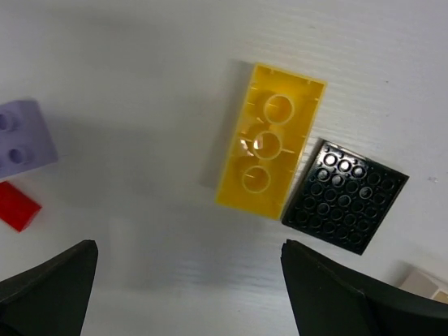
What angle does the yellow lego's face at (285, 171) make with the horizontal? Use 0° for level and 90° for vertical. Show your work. Normal (right, down, forward): [-0.04, 0.14, -0.99]
Up: [0.06, 0.19, -0.98]
Result: 7°
